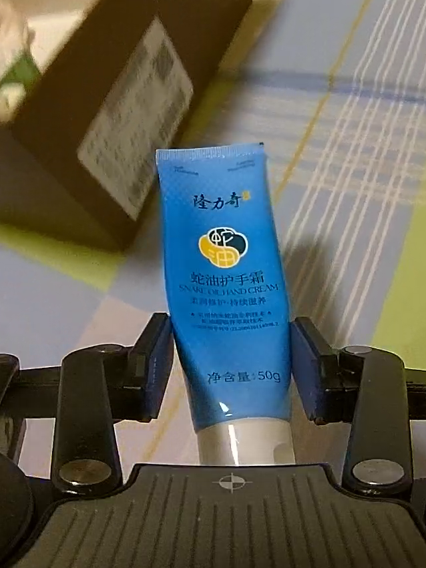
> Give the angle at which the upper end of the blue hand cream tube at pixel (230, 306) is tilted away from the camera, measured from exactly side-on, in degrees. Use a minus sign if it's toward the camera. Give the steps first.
Ends: upper (209, 143); lower (252, 468)
Axis, lower to upper (right, down, forward): [-0.12, -0.98, 0.13]
Result: 5
